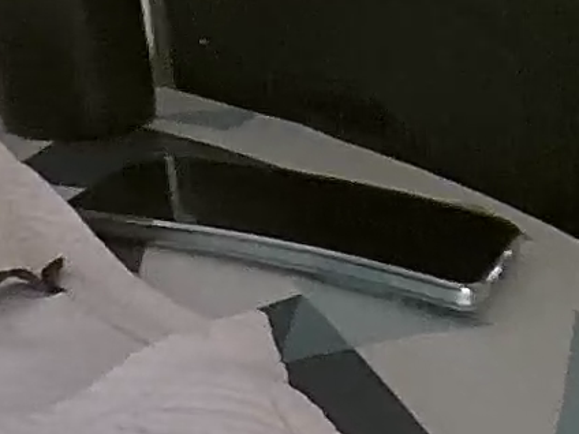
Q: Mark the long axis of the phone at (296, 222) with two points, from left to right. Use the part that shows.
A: (74, 186) and (513, 278)
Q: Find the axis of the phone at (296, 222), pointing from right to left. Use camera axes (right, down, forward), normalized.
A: [-0.91, -0.16, 0.38]
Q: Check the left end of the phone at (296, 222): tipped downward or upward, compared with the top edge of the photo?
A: Upward
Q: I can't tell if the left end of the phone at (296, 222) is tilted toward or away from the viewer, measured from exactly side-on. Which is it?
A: Away from the viewer
